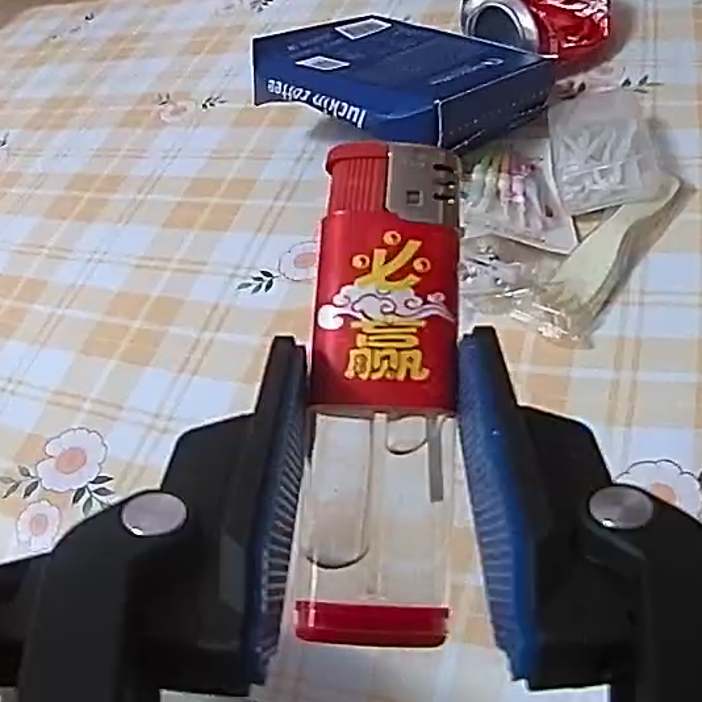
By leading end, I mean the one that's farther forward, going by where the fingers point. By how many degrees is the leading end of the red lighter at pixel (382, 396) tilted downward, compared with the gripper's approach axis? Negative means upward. -46
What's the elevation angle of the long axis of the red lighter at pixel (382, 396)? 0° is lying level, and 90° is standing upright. 22 degrees
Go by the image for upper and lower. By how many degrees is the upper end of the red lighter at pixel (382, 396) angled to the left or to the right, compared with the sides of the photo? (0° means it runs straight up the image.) 2 degrees to the right
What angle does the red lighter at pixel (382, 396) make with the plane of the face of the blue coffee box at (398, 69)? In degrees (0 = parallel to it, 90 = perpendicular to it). 36 degrees
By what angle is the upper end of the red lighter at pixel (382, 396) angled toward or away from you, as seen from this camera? 14 degrees away from me
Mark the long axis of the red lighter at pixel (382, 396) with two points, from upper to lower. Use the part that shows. (390, 144) and (373, 645)
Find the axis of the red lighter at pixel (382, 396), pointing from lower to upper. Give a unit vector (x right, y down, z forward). [0.05, -0.96, 0.28]
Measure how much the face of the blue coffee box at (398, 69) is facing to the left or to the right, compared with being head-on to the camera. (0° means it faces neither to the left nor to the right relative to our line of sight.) 0 degrees
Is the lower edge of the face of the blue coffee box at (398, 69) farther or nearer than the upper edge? nearer
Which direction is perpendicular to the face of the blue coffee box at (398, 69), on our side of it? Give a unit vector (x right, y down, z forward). [-0.03, -0.79, -0.61]
